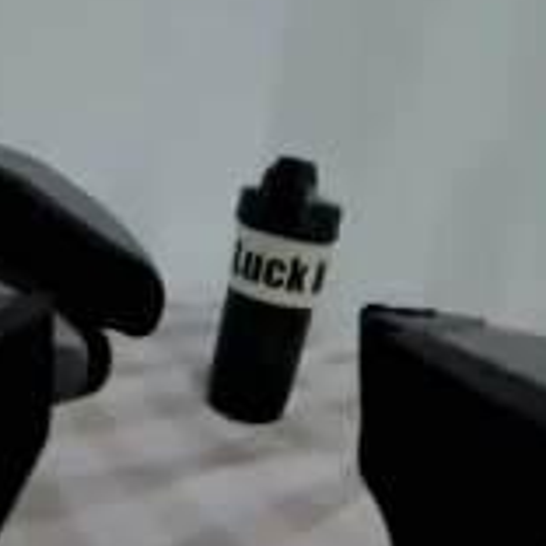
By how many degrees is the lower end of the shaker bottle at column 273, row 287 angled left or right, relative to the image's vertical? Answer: 13° left
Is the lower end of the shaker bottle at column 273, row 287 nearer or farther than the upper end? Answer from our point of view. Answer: Farther
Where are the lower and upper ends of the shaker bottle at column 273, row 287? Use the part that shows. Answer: column 239, row 421 and column 301, row 159
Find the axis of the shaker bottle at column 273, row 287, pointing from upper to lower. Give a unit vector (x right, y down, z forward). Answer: x=-0.22, y=0.93, z=0.30
